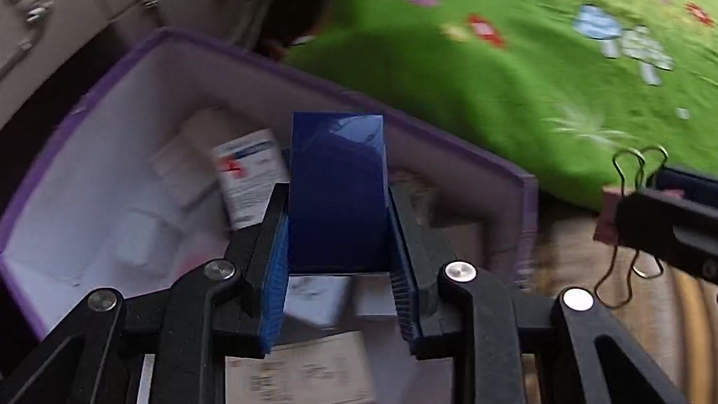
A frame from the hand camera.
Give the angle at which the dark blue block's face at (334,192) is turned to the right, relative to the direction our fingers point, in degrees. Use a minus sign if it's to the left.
3
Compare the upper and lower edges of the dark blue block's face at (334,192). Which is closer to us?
the lower edge
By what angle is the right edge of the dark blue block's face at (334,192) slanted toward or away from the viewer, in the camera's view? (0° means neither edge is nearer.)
away from the viewer by 3°
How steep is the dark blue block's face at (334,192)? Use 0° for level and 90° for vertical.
15°
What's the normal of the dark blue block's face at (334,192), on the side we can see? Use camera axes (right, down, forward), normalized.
x=0.11, y=-0.12, z=-0.99
